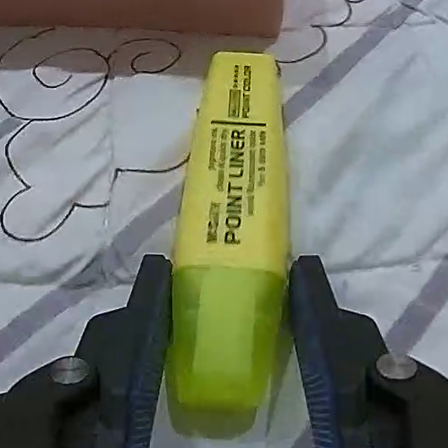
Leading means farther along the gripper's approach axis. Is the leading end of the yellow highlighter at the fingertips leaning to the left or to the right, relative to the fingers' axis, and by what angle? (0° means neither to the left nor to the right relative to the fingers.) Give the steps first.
Ends: upper column 243, row 52; lower column 218, row 412
Axis, lower to upper (right, down, forward): (0.06, -0.84, 0.54)
Fingers: (0.00, -0.40, 0.91)
Result: 4 degrees right
